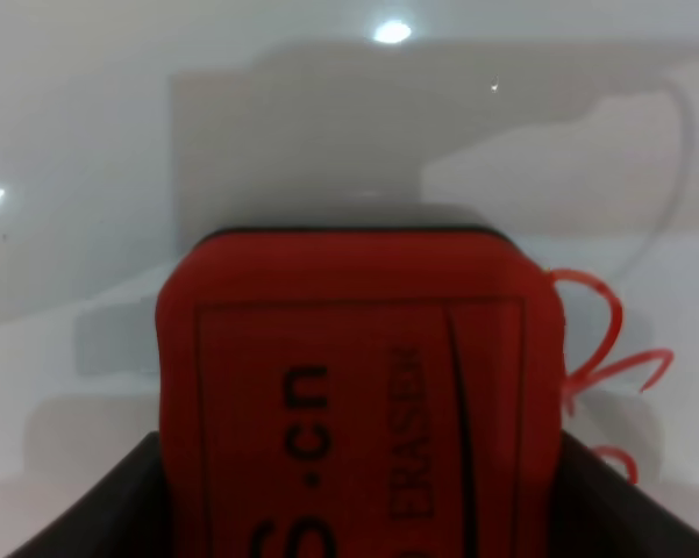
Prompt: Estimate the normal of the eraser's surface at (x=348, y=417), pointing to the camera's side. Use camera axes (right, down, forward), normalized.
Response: [0.08, 0.08, -0.99]

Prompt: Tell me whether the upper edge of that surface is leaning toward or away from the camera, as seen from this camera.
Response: Toward.

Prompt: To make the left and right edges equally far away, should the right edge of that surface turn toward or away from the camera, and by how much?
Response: Turn it 5 degrees toward the camera.

